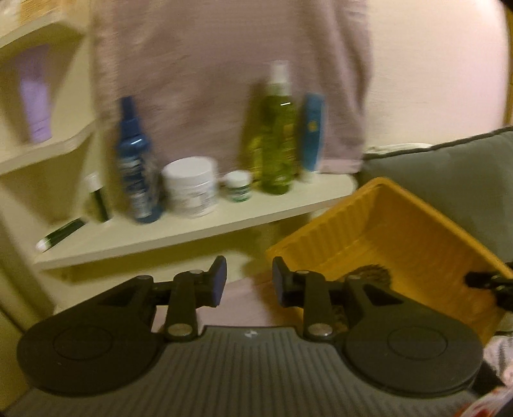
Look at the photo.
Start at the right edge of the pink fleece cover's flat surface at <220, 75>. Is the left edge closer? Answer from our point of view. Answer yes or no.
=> Yes
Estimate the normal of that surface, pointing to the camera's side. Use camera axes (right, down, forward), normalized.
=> [0.39, 0.50, -0.78]
